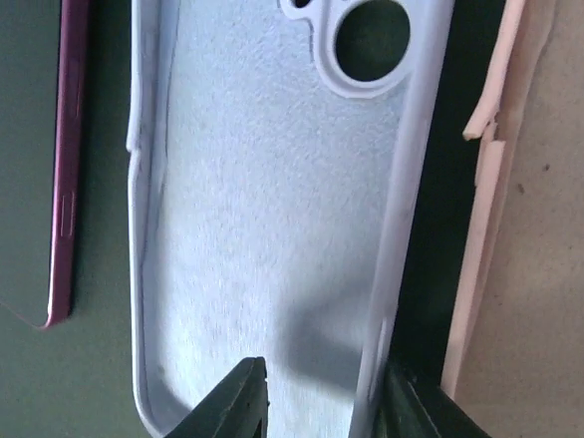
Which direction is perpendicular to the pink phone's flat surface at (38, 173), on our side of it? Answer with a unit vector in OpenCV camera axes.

x=-0.48, y=0.16, z=-0.86

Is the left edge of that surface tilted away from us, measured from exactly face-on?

Yes.

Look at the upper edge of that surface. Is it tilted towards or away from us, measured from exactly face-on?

Towards us.

